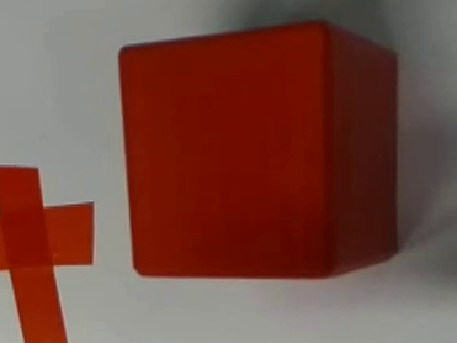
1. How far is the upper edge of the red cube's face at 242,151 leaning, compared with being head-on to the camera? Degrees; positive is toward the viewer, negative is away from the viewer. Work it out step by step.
Normal (right, down, forward): [-0.47, 0.03, -0.88]
Result: 0
